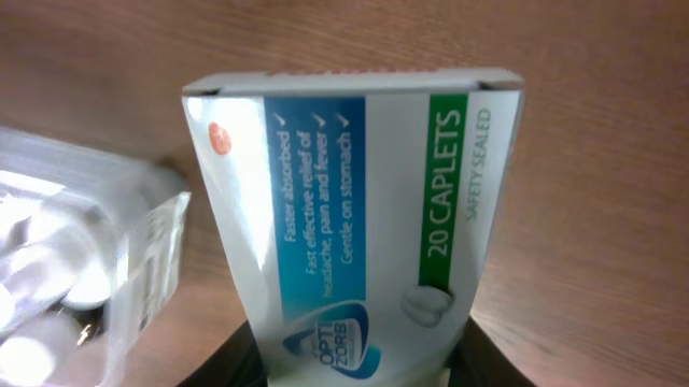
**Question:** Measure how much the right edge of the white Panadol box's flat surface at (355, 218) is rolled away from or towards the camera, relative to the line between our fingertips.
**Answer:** 2° towards

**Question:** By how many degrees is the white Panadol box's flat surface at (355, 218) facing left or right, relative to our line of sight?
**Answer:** 1° left

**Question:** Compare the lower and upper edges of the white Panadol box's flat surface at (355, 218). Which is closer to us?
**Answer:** upper

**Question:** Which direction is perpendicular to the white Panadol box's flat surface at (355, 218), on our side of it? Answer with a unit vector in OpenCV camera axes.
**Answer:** [-0.04, 0.40, -0.92]

